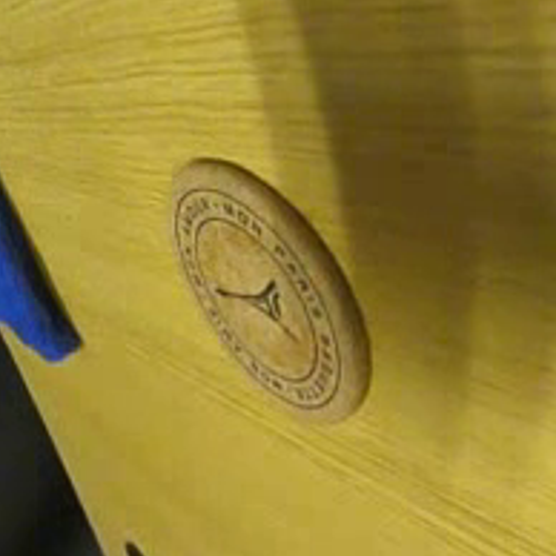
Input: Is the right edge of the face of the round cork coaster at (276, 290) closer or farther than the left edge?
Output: closer
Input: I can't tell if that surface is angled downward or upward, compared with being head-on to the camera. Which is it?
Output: down
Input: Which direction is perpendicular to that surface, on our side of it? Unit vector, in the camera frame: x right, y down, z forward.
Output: x=-0.72, y=0.51, z=-0.47
